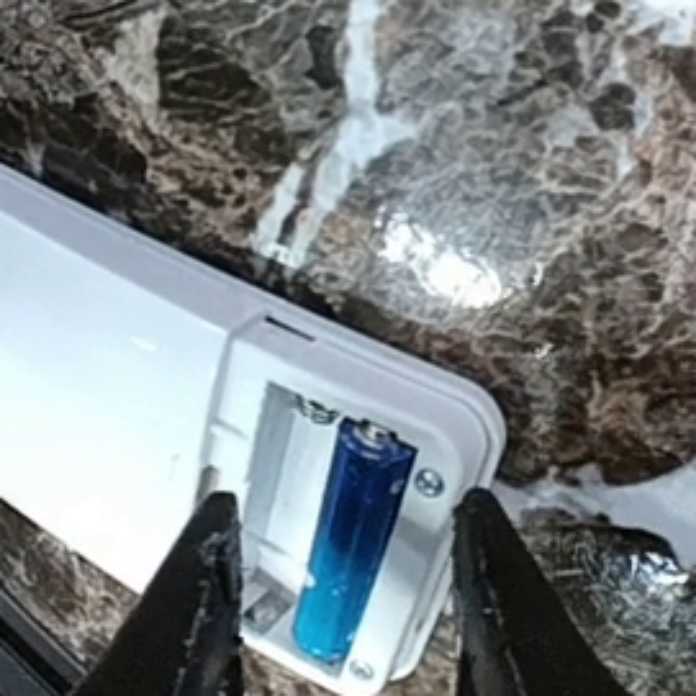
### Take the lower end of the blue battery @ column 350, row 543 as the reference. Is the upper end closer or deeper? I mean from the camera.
Closer

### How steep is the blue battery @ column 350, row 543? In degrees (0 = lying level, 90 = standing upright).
0°

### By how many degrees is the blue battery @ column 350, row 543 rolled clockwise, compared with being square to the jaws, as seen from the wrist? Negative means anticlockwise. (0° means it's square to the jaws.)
13

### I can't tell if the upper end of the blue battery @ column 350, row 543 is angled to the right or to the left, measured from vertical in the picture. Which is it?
Right

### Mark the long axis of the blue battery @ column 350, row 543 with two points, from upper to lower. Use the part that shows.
column 383, row 426 and column 314, row 661

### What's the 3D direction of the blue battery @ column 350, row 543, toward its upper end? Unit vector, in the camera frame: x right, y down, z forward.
(0.21, -0.88, -0.42)

